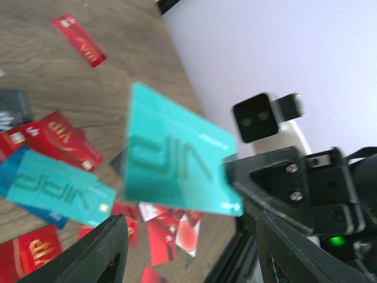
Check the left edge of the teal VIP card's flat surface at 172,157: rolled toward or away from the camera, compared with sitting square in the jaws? toward
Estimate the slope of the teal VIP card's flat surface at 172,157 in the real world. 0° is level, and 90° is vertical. 17°
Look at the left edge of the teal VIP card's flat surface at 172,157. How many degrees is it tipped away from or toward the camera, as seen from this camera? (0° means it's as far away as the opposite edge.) toward by 40°
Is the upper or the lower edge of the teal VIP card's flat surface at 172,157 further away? upper
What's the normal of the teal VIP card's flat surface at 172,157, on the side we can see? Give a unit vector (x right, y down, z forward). x=0.69, y=-0.21, z=-0.70
